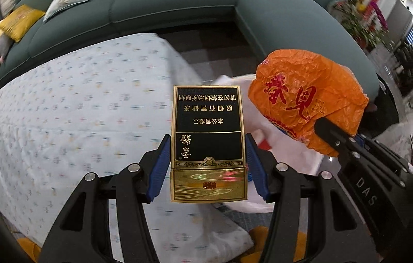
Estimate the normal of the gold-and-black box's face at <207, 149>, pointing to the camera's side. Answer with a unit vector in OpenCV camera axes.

x=0.02, y=-0.19, z=-0.98

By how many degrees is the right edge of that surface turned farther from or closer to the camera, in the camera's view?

1° farther from the camera

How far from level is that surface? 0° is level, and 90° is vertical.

9°

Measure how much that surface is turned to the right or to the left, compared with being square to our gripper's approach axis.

0°

